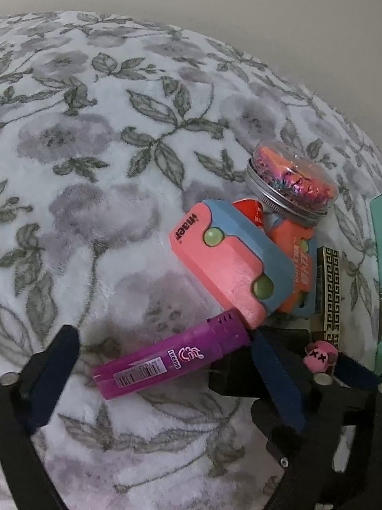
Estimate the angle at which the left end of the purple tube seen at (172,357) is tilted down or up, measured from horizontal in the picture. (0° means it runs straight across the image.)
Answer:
24° down
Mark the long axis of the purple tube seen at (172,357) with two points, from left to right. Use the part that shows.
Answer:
(96,387) and (246,321)
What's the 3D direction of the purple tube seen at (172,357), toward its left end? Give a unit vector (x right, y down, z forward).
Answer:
x=-0.89, y=0.44, z=-0.08
